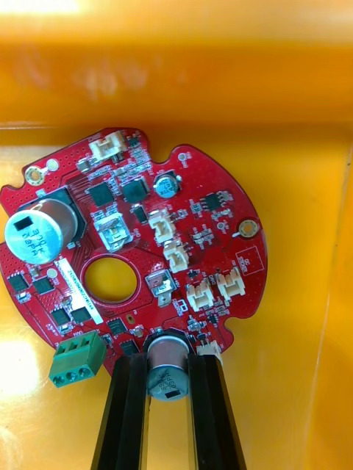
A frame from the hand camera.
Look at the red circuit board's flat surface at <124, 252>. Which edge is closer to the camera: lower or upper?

upper

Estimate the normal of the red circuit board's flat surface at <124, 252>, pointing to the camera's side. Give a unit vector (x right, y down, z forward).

[0.09, 0.29, -0.95]

